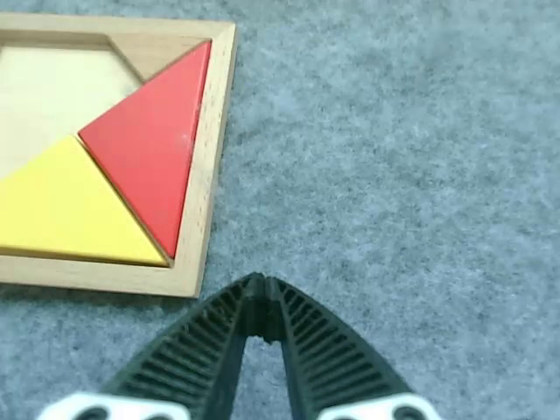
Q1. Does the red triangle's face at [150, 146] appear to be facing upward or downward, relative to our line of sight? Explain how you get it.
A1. Normal (right, down, forward): x=-0.04, y=-0.29, z=-0.96
Result: upward

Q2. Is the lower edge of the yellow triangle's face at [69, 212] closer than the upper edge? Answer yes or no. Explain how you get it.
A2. Normal (right, down, forward): x=-0.05, y=-0.27, z=-0.96
Result: yes

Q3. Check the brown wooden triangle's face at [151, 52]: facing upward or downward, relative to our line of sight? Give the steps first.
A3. Normal (right, down, forward): x=-0.05, y=-0.31, z=-0.95
Result: upward

